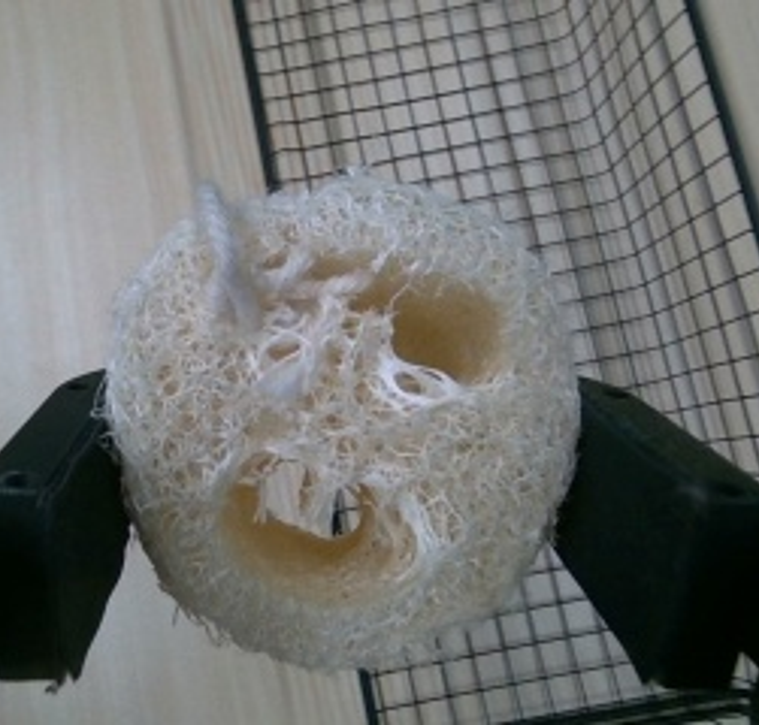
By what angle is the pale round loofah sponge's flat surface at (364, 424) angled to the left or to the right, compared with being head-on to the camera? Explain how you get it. Normal (right, down, forward): x=0.17, y=-0.03, z=-0.98
Result: 9 degrees to the right
